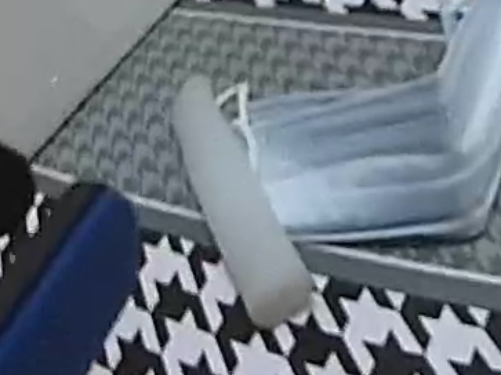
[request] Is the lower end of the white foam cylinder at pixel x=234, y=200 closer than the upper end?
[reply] Yes.
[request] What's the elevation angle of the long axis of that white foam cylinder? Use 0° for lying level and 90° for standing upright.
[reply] 2 degrees.
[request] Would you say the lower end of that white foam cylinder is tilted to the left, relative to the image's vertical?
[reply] No.
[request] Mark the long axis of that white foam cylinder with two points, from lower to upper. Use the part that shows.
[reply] x=289, y=321 and x=184, y=78
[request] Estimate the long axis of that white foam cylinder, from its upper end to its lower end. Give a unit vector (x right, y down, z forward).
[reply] x=0.28, y=0.63, z=-0.72
